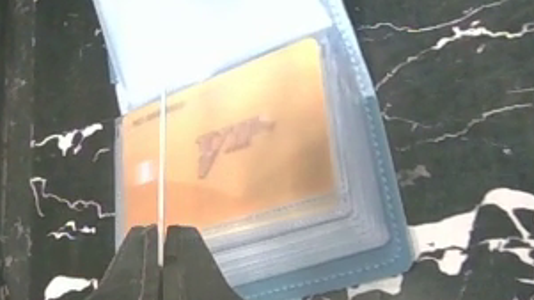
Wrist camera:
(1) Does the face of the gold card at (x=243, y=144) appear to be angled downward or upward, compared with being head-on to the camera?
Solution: Up
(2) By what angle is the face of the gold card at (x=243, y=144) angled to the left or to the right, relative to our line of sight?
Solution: 35 deg left
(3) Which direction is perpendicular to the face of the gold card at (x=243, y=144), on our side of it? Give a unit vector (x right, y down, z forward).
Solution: [-0.54, -0.25, -0.81]
